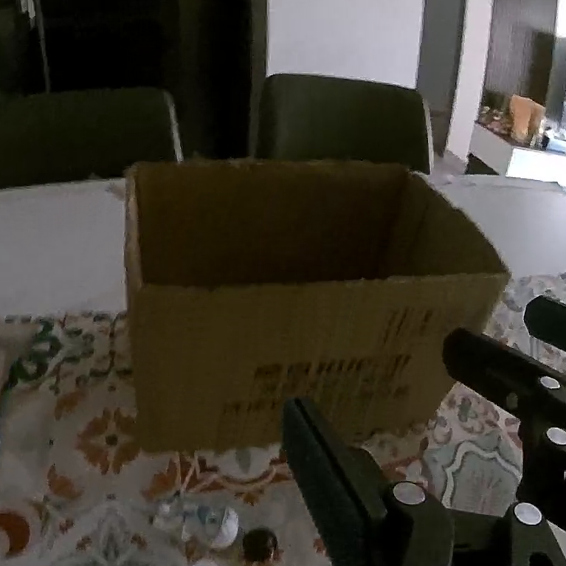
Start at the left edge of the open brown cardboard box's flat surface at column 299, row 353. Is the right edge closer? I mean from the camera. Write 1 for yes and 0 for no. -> 0
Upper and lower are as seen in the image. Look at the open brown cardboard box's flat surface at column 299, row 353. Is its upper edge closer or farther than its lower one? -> Closer.
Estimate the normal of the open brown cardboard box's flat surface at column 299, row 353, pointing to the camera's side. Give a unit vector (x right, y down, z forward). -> x=0.24, y=0.62, z=-0.74
